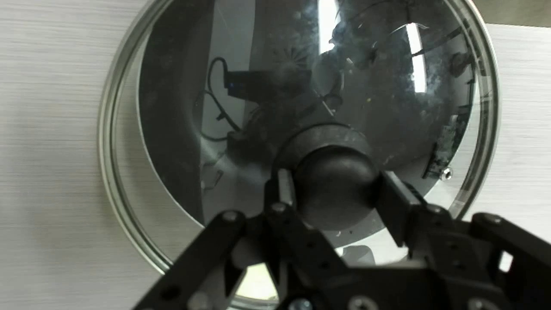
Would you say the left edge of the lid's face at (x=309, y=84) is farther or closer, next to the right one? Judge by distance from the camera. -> closer
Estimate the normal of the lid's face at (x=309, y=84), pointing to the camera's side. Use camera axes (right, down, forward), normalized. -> [0.12, 0.31, -0.94]
